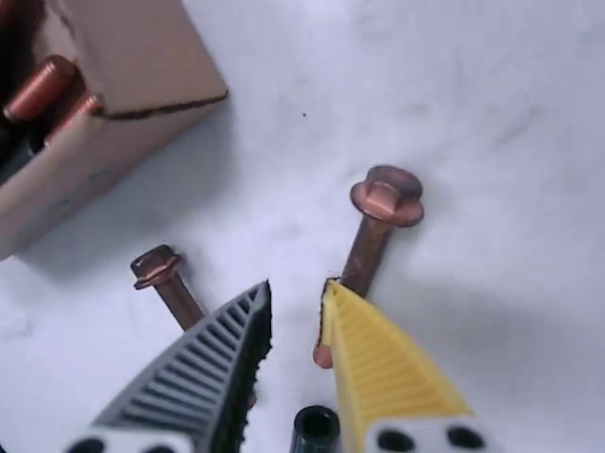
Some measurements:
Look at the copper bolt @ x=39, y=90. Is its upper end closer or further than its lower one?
Closer.
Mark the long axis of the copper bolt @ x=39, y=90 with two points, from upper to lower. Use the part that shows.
x=68, y=61 and x=10, y=121
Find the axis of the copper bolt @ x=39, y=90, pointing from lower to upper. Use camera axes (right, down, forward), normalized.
(0.81, -0.44, -0.40)
